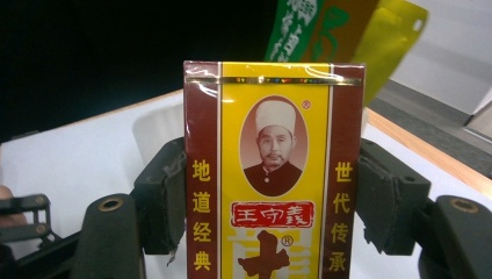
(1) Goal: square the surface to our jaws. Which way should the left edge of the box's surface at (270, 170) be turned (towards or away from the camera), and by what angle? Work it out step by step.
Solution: Normal (right, down, forward): (0.02, 0.12, -0.99)
Line between the fingertips: (1.00, 0.01, 0.01)
Result: turn it 1 degree away from the camera
